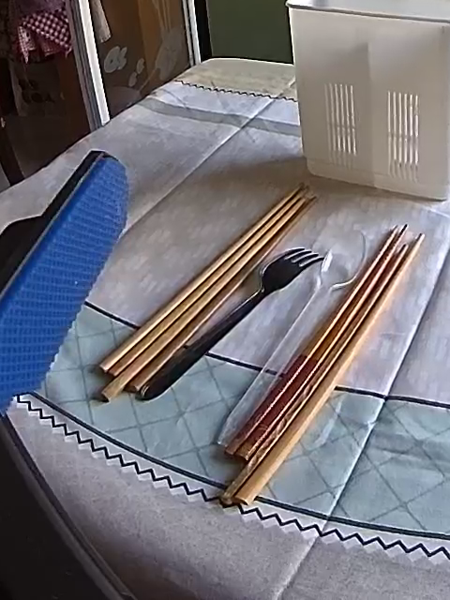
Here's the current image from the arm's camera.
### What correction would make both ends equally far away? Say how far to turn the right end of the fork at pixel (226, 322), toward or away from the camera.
turn it toward the camera by 24 degrees

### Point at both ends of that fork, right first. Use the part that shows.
(311, 243) and (140, 397)

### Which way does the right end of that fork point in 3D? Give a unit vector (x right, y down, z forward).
x=0.67, y=-0.62, z=0.41

